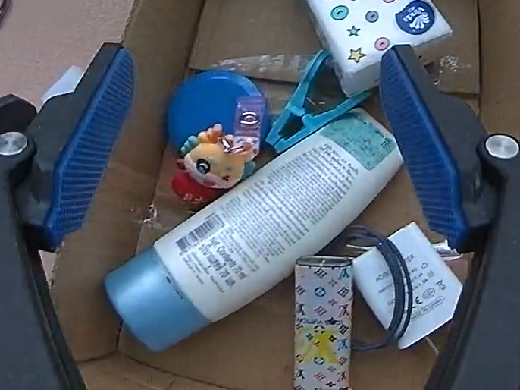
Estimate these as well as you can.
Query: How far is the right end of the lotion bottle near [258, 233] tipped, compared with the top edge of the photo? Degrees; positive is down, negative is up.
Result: -38
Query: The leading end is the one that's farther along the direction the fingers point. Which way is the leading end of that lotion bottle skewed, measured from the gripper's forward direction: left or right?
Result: Right
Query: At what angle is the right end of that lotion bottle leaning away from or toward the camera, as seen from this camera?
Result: Away by 3 degrees
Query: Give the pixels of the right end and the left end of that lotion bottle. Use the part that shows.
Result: [382, 125] and [123, 324]
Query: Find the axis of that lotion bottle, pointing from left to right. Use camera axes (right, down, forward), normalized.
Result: x=0.76, y=-0.64, z=0.10
